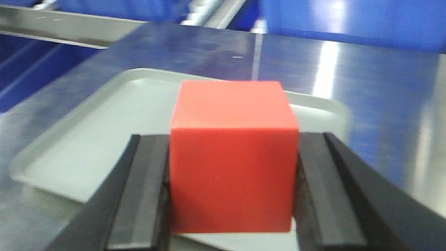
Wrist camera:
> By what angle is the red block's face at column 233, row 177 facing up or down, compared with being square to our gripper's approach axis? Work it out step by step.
Normal (right, down, forward): [0.11, 0.57, -0.81]
Fingers: [0.01, -0.52, 0.86]
Result: 4° down.
